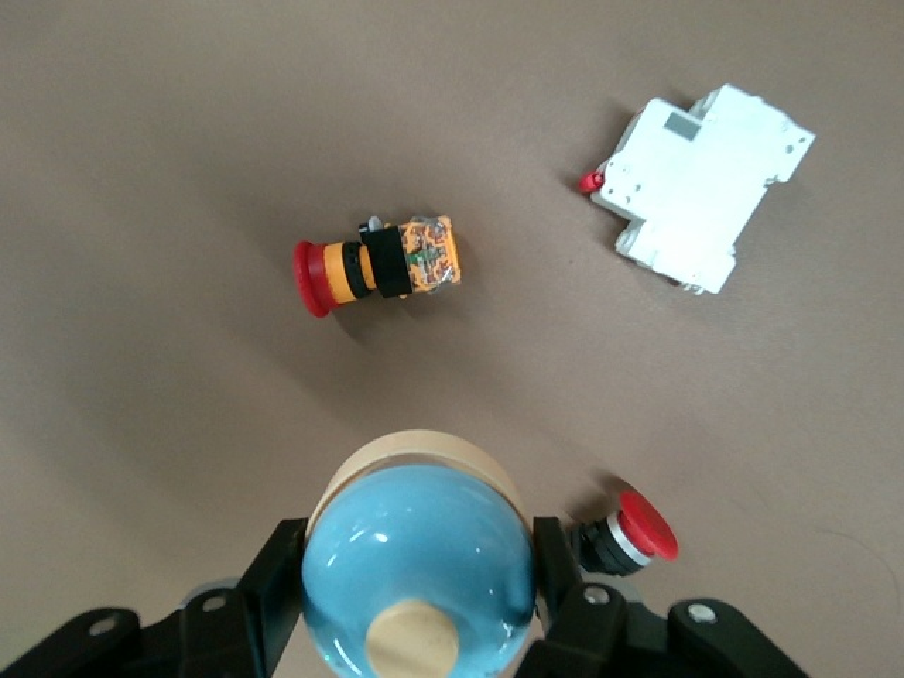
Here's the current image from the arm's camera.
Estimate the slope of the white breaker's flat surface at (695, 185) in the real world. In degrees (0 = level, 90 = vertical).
1°
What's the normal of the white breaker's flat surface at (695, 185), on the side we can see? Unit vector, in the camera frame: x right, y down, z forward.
(-0.13, 0.19, -0.97)
